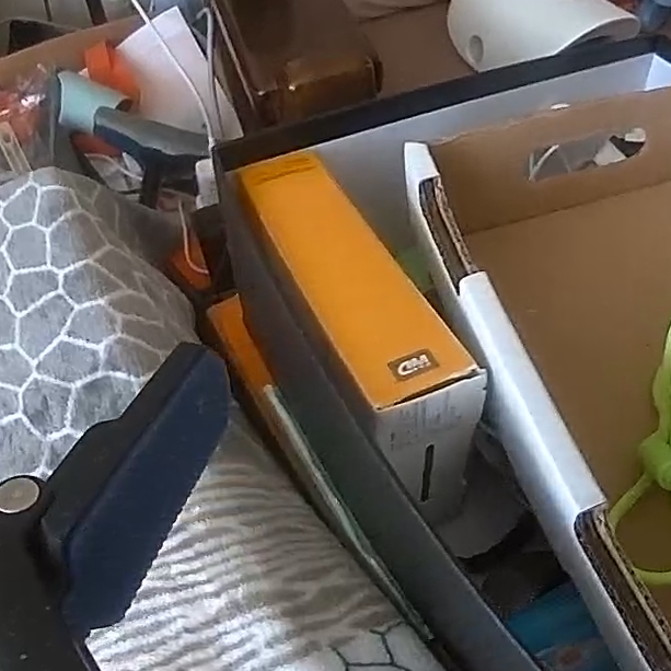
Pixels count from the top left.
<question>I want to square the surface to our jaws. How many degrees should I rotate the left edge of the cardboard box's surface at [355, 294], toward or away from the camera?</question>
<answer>Turn it away from the camera by 6°</answer>
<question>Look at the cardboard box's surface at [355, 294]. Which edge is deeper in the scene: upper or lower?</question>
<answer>Upper</answer>
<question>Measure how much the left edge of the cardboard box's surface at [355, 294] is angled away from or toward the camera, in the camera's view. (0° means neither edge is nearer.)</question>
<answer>Away by 2°</answer>
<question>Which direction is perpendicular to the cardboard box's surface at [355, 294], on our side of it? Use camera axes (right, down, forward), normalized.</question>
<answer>x=-0.06, y=-0.65, z=-0.76</answer>
